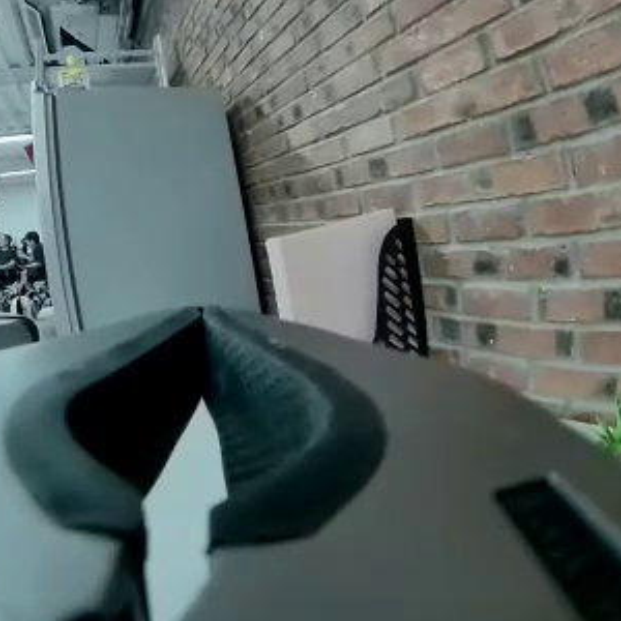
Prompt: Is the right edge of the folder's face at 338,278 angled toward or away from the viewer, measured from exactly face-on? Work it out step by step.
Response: Normal (right, down, forward): (0.53, 0.13, -0.84)
Result: away

